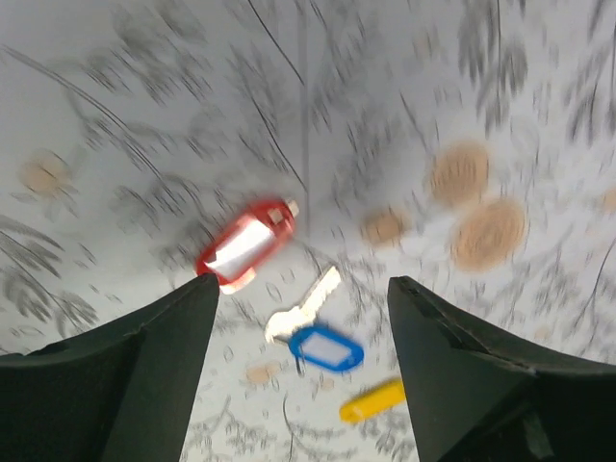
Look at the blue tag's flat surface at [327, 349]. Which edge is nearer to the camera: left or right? Left
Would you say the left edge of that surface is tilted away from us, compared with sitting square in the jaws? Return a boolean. False
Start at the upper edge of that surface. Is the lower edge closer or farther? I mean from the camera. Farther
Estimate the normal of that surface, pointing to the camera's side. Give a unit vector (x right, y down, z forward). [0.19, 0.52, -0.83]
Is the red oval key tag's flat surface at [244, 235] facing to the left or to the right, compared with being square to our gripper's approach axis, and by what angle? 8° right
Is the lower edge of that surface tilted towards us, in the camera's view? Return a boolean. False
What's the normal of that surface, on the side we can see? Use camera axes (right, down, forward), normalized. [0.12, 0.46, -0.88]
